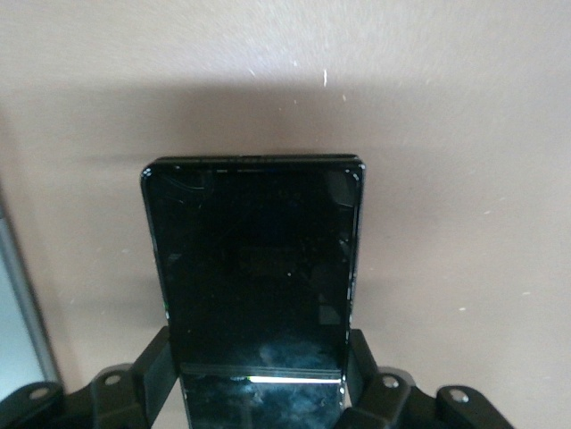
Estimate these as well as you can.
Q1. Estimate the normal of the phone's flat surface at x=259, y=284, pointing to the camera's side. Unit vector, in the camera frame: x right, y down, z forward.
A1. (-0.02, 0.36, -0.93)

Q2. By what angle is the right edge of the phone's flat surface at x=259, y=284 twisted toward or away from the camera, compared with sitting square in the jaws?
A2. 1 deg toward.

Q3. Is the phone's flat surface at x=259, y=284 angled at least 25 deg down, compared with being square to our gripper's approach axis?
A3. No.

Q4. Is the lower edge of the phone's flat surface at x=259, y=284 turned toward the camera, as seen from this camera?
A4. No.

